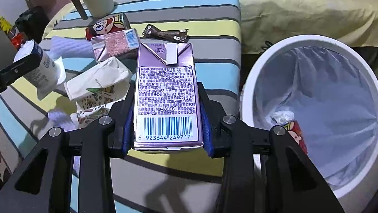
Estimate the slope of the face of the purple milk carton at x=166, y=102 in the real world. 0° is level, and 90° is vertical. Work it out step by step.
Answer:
Normal (right, down, forward): [0.13, -0.35, -0.93]
Up: [-0.15, -0.47, -0.87]
Result: 18°
